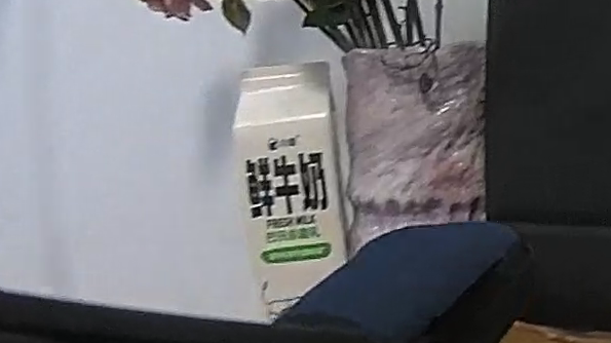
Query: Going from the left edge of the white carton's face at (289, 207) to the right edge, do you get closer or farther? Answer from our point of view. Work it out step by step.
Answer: Normal (right, down, forward): (-0.14, 0.09, -0.99)
Result: Closer
